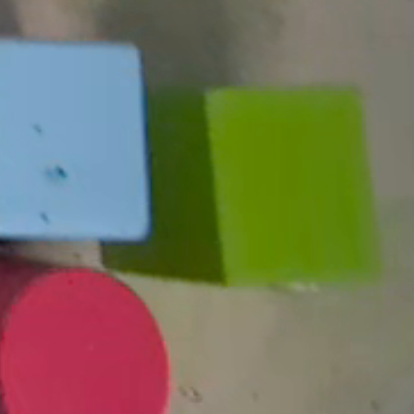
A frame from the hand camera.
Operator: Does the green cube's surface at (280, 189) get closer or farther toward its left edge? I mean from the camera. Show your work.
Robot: Normal (right, down, forward): x=0.62, y=-0.01, z=-0.78
Result: Closer.
